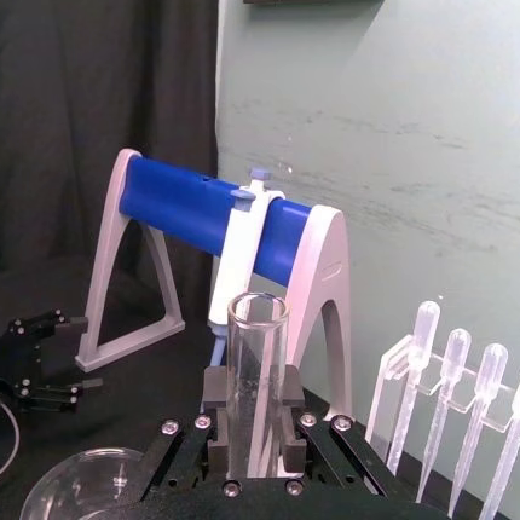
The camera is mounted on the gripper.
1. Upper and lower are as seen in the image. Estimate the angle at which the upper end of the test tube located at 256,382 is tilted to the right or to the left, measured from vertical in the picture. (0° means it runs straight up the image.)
to the right by 2 degrees
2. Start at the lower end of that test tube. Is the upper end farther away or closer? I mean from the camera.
closer
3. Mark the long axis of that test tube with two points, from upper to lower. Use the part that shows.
259,293 and 252,480
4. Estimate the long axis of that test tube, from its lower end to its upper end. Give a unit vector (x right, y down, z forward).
x=0.04, y=-0.95, z=-0.31
